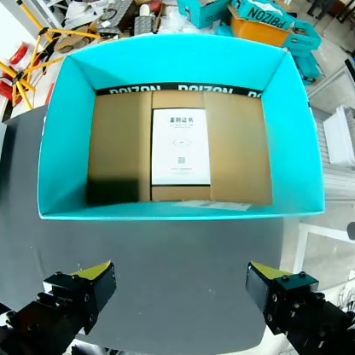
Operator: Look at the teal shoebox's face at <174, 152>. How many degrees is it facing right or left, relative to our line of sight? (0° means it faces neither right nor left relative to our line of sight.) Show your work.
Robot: Normal (right, down, forward): [-0.02, -0.13, -0.99]
Result: Left by 2°
